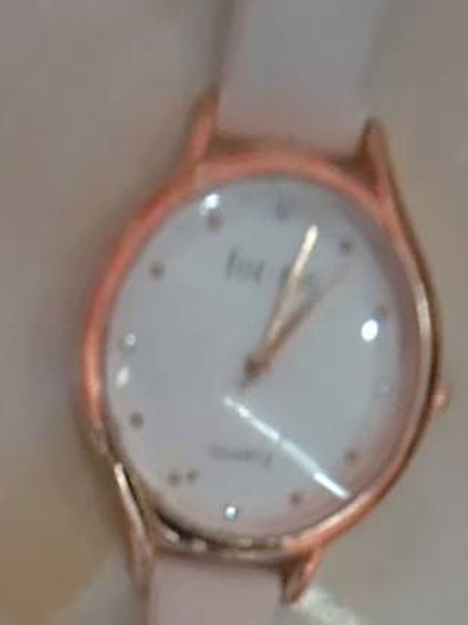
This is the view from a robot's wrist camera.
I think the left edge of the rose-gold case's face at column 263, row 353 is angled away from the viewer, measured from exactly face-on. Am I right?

No

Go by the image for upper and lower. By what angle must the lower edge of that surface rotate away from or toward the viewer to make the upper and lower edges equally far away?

Turn it away from the viewer by 5°

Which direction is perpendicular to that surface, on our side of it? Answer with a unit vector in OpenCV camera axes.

[0.14, -0.13, -0.98]

